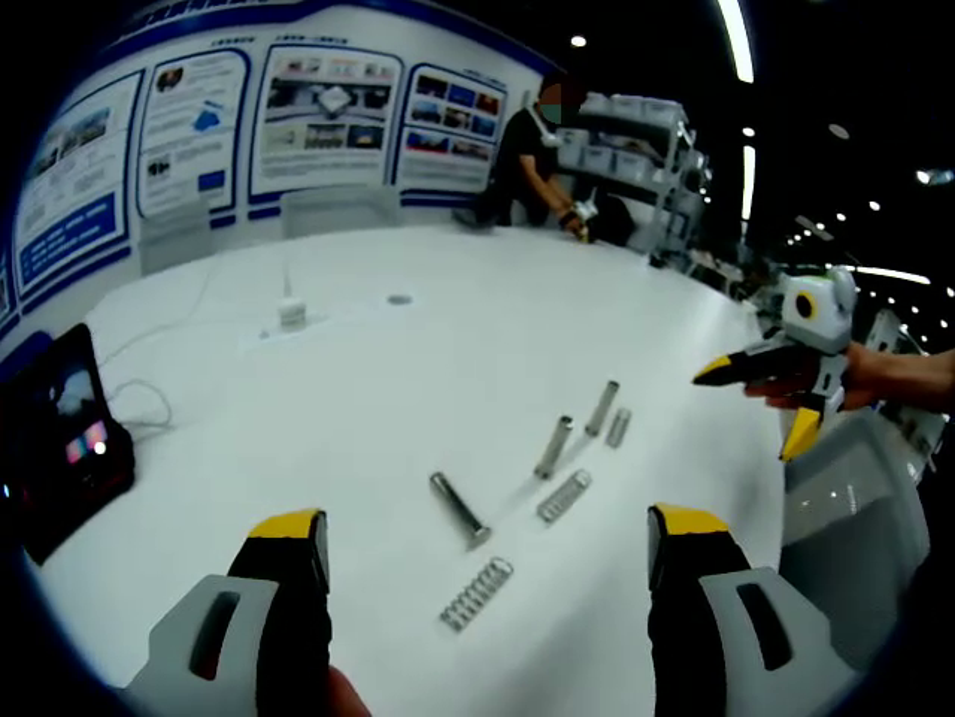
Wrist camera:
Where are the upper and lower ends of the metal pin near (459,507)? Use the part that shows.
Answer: (433,473) and (486,540)
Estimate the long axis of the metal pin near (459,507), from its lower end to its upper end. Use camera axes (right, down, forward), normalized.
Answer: (-0.58, -0.50, 0.64)
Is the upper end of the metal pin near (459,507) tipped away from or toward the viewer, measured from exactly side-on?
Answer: away from the viewer
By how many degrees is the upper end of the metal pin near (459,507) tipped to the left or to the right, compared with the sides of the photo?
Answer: to the left by 38 deg
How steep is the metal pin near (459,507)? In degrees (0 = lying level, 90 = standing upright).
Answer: 0 deg
